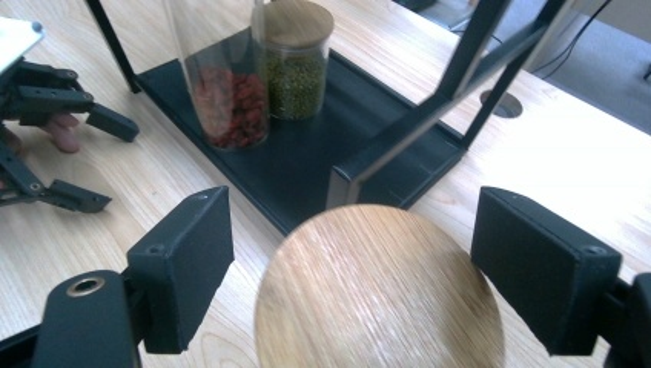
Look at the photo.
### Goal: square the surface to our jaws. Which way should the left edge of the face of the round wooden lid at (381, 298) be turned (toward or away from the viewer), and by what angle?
Turn it away from the viewer by 3 degrees

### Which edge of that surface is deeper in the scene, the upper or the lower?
Upper

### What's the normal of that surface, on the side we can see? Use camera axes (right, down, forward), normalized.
x=0.06, y=-0.57, z=-0.82

